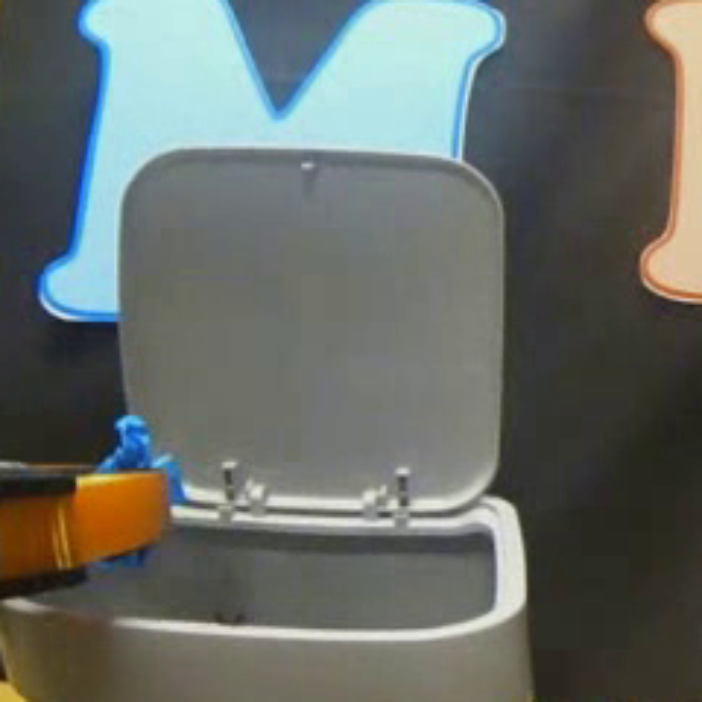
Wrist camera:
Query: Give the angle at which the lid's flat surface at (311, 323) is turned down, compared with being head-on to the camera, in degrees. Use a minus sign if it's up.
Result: 10
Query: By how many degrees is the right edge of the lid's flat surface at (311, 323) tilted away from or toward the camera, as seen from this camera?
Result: 7° toward.
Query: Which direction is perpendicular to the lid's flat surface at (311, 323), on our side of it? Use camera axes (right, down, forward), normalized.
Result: [-0.07, 0.21, -0.97]
